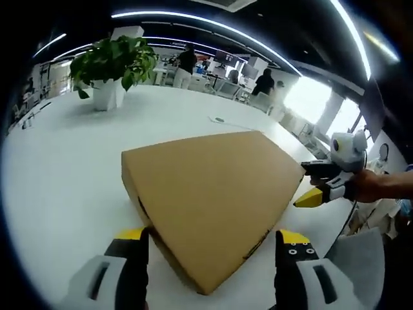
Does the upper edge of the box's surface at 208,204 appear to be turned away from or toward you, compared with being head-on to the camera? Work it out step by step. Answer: Normal (right, down, forward): [0.31, -0.76, -0.57]
Result: Away from me.
